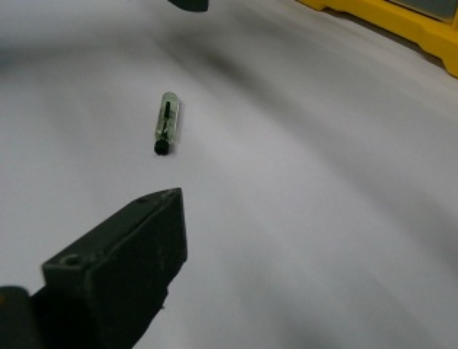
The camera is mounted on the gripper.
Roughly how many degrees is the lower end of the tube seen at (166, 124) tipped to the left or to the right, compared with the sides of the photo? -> 10 deg to the left.
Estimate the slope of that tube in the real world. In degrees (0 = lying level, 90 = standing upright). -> 1 deg.
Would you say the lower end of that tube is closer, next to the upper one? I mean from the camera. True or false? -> True.
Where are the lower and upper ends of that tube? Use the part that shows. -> (161, 155) and (172, 92)
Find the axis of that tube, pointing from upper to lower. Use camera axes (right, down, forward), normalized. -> x=0.00, y=0.78, z=-0.63
